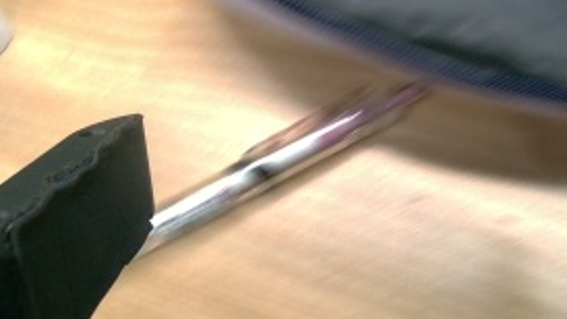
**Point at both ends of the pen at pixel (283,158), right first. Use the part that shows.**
(422,79) and (129,245)

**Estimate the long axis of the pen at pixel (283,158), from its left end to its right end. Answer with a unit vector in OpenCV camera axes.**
x=0.87, y=-0.49, z=0.07

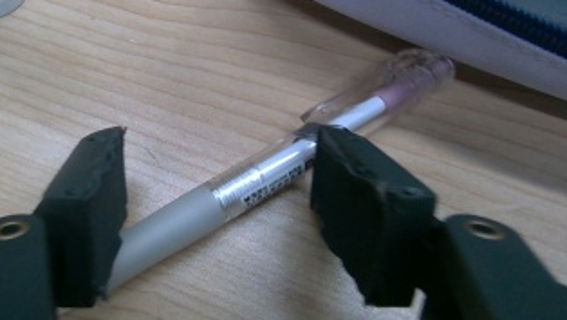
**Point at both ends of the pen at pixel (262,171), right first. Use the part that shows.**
(443,52) and (99,277)

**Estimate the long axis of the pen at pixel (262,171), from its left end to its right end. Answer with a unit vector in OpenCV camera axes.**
x=0.72, y=-0.49, z=0.49

